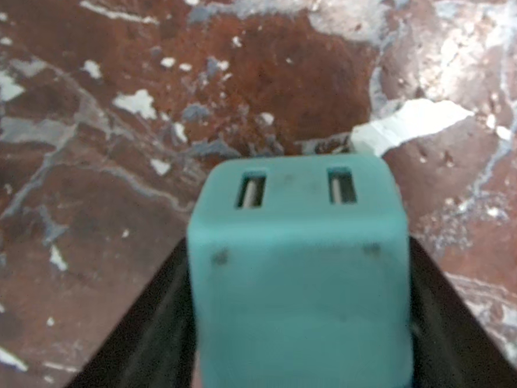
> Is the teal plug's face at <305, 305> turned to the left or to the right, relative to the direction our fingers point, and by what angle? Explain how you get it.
Normal (right, down, forward): (-0.10, 0.44, -0.89)
Fingers: (0.07, -0.73, 0.68)
Result: 1° to the left
